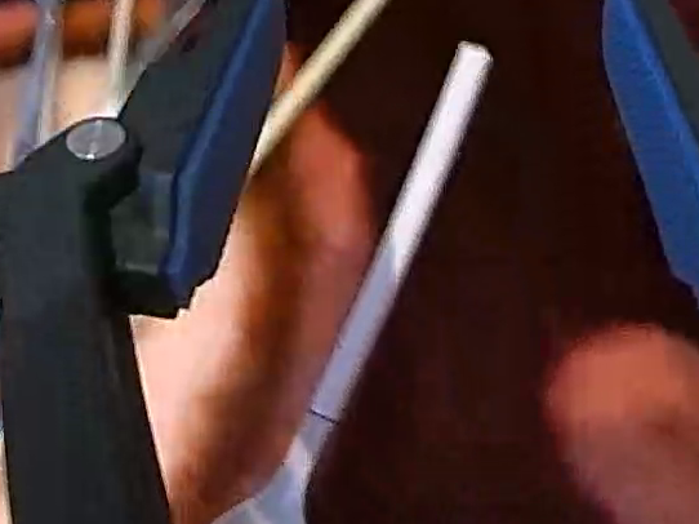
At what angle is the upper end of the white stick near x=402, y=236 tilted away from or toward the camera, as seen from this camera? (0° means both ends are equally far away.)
8° away from the camera

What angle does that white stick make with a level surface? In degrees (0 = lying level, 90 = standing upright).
1°

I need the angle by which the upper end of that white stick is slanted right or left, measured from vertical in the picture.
23° right

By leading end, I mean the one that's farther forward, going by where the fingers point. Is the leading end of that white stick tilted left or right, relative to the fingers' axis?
right

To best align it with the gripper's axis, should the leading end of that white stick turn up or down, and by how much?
turn it 34° down

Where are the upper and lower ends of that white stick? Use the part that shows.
x=478, y=46 and x=320, y=419

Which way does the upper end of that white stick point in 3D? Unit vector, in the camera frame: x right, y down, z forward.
[0.39, -0.92, 0.07]

